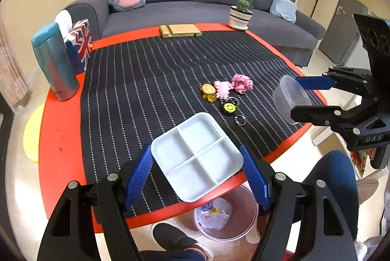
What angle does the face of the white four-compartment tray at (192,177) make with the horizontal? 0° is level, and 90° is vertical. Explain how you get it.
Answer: Normal (right, down, forward): x=0.06, y=-0.33, z=-0.94
Up: x=0.12, y=-0.50, z=-0.86
Result: 12°
